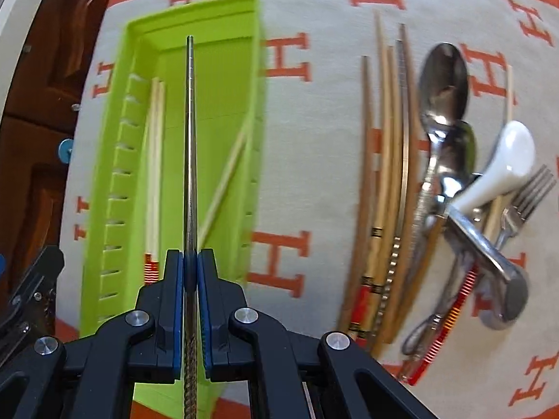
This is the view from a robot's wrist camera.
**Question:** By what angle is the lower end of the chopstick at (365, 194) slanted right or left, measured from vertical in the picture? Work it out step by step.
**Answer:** Ends: lower (342, 331); upper (363, 56)
Result: left by 4°

